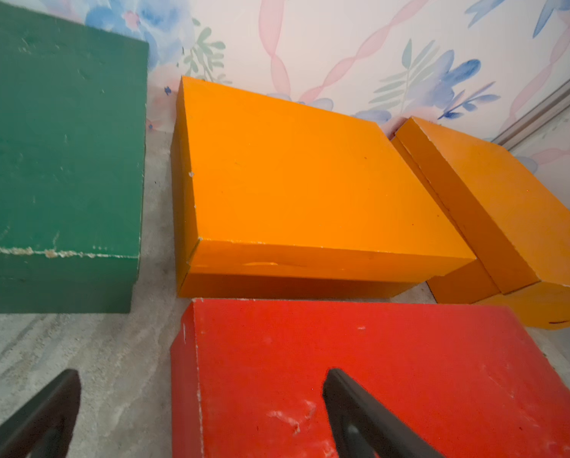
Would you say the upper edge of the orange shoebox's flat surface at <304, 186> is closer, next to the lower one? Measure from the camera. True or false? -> False
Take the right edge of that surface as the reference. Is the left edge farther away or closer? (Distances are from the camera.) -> Closer
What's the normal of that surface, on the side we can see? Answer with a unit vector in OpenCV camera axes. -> (0.48, -0.58, -0.65)
